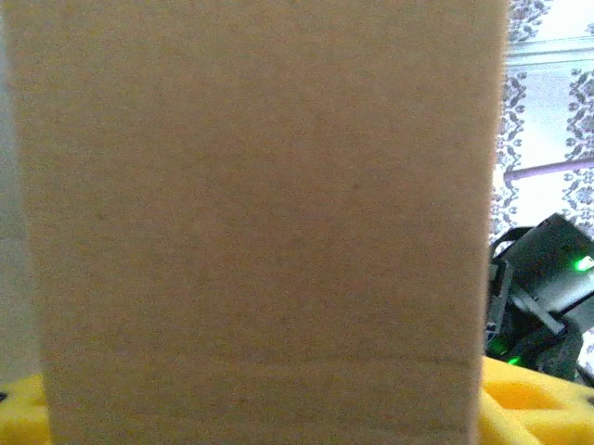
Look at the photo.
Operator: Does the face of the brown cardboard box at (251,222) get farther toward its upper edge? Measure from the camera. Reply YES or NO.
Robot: NO
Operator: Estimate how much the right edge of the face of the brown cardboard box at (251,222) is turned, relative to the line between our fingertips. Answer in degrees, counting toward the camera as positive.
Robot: 3
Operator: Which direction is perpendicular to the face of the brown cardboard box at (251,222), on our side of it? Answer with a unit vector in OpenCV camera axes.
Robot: [-0.04, 0.14, -0.99]
